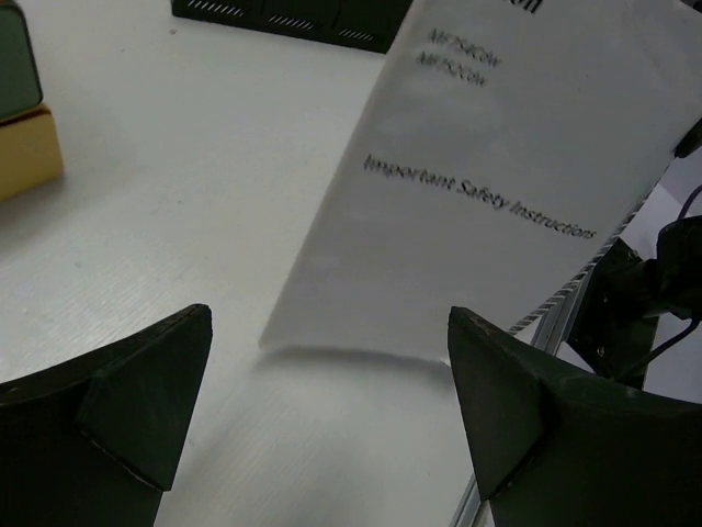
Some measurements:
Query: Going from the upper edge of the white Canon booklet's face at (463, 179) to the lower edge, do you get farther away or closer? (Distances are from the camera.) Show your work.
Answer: Normal (right, down, forward): x=0.04, y=0.76, z=-0.65
Result: farther away
